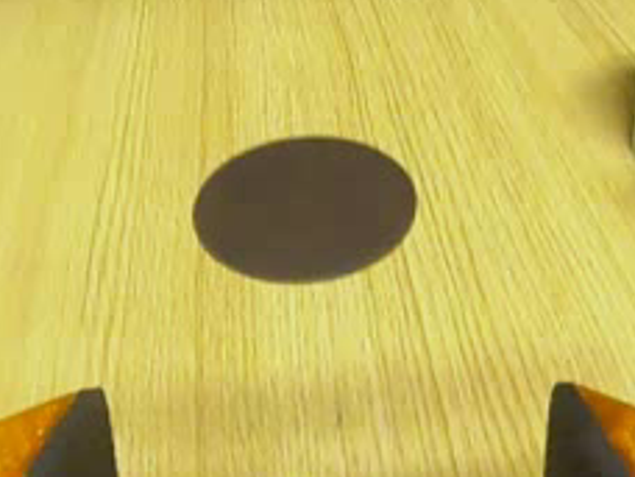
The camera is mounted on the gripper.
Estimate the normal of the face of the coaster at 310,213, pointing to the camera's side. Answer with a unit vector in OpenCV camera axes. [-0.08, -0.66, -0.75]
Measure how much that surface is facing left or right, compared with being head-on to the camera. Left by 7 degrees
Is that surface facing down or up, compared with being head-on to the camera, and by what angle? Up by 43 degrees
